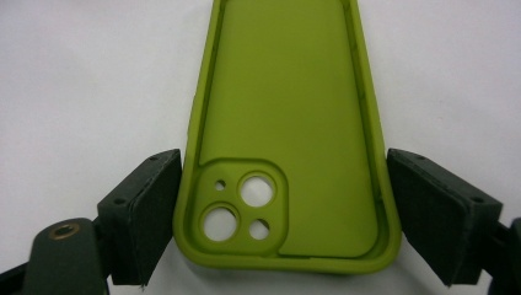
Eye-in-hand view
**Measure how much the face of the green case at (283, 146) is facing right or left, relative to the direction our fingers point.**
1° left.

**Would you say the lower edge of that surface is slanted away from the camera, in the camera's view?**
No.

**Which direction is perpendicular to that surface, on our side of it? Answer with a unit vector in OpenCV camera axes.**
(0.00, -0.43, -0.90)

